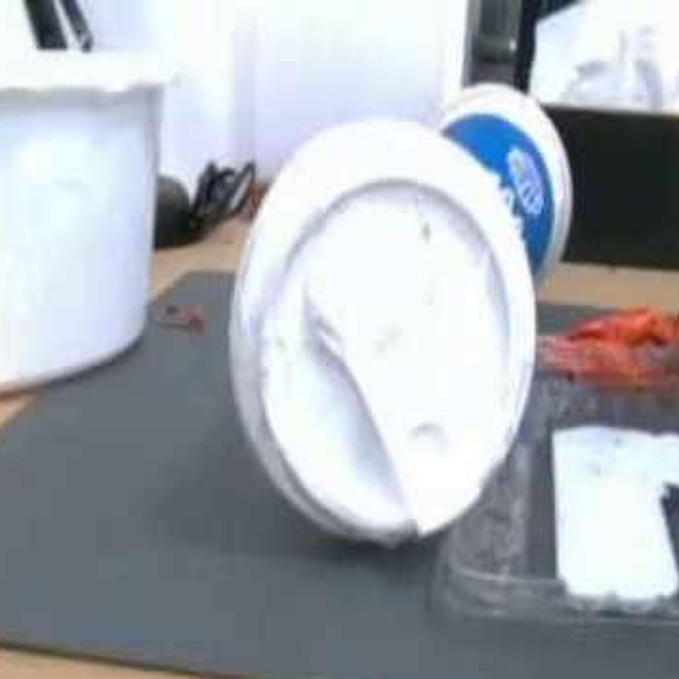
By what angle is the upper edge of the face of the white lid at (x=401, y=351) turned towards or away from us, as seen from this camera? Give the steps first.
Normal (right, down, forward): [0.06, 0.08, -0.99]
Result: 5° towards
